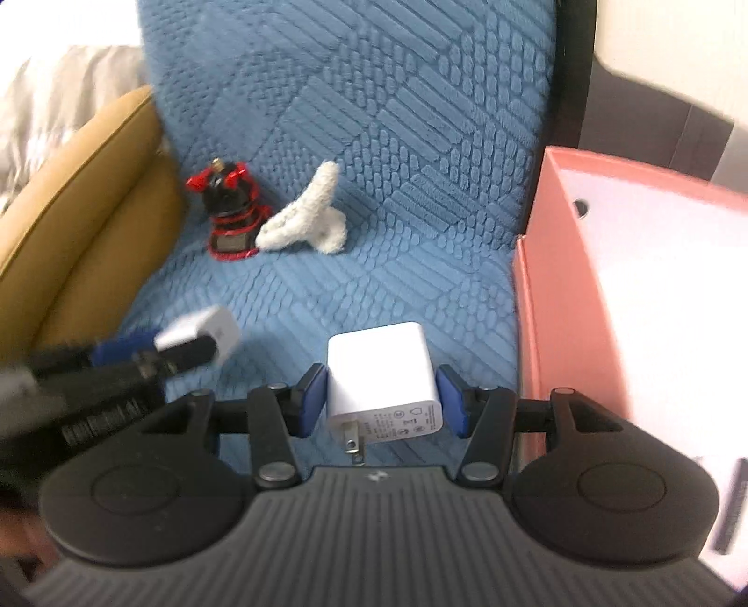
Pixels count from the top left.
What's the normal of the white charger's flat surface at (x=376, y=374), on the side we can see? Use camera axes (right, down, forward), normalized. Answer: [-0.19, -0.73, -0.65]
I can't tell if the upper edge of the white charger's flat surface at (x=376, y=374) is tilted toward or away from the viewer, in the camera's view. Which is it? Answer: Away from the viewer
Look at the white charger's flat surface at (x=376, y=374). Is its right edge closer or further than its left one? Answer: Closer
